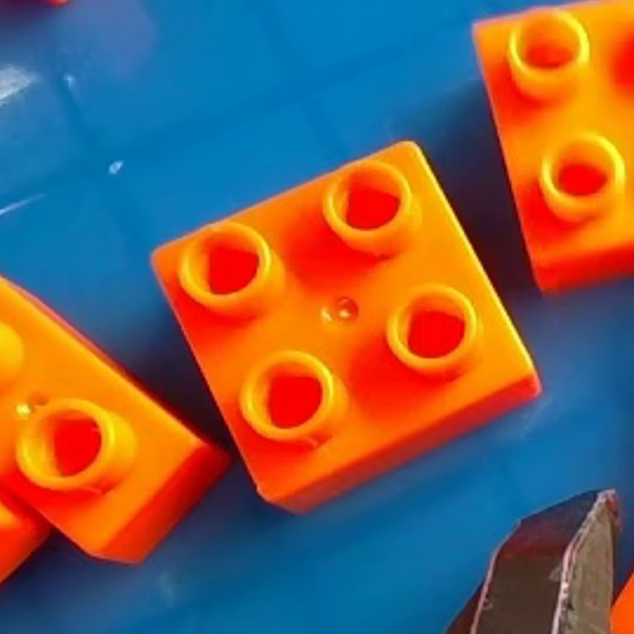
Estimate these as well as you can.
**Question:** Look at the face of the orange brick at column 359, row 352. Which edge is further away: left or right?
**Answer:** The left edge

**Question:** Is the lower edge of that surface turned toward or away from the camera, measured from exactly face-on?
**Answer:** Toward the camera

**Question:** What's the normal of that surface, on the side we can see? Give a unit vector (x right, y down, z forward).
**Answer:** [-0.32, -0.31, -0.89]

